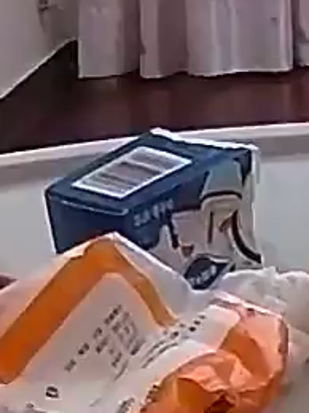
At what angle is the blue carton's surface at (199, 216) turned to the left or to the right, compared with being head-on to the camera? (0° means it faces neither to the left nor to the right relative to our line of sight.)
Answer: 47 deg right.
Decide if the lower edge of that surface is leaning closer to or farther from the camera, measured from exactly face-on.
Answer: Farther.
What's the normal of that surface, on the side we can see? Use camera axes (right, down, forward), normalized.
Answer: [0.69, 0.15, -0.70]
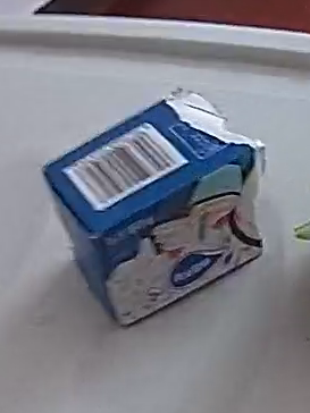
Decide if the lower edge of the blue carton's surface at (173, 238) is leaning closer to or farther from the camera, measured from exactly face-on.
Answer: Farther.
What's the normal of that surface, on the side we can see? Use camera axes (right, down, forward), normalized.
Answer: [0.47, 0.49, -0.73]
